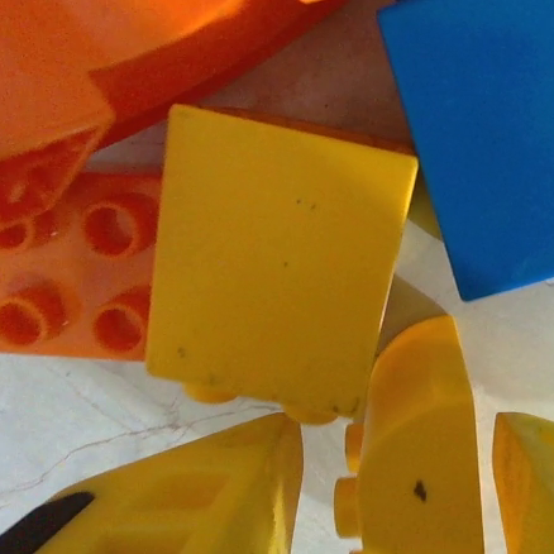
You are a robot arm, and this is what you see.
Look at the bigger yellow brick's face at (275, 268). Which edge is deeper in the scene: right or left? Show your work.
Normal (right, down, forward): (-0.25, 0.31, -0.92)
Result: the left edge
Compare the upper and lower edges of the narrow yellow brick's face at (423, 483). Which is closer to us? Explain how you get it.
Normal (right, down, forward): (-0.24, 0.22, -0.94)
Result: the upper edge
